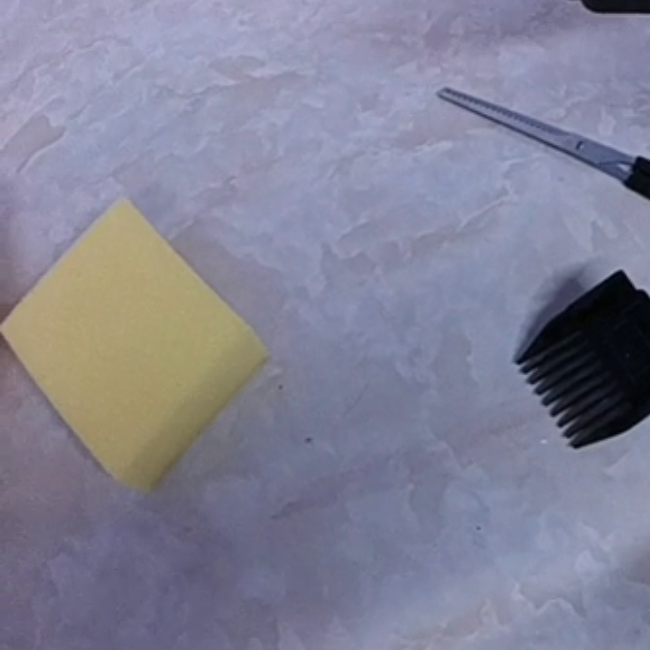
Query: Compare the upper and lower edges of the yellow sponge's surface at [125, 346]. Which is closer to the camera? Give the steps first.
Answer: Normal (right, down, forward): (-0.15, -0.38, -0.91)
Result: lower
